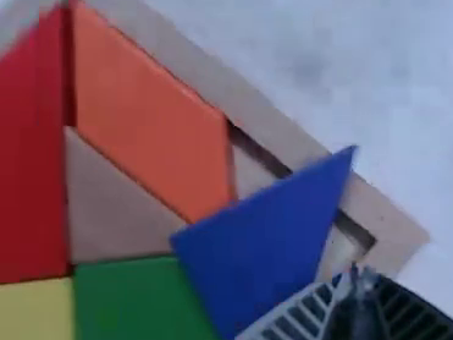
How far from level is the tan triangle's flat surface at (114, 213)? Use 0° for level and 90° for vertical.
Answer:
4°
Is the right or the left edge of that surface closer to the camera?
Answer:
Right
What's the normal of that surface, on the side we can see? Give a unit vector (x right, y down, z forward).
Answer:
x=-0.23, y=-0.09, z=-0.97
